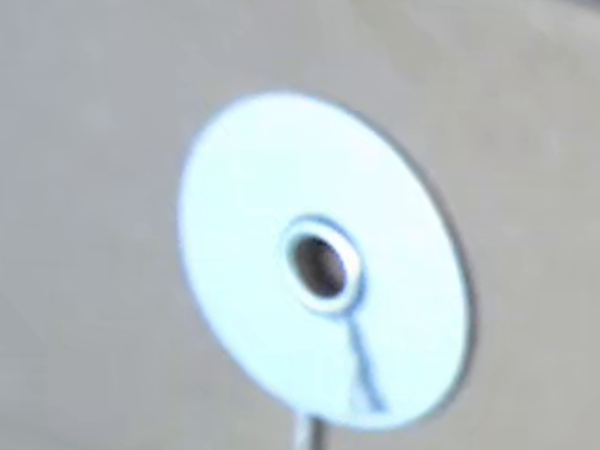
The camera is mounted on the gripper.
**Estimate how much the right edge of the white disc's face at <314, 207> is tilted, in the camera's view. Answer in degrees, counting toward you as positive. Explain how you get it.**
Normal (right, down, forward): (-0.71, 0.30, -0.64)
Result: 48

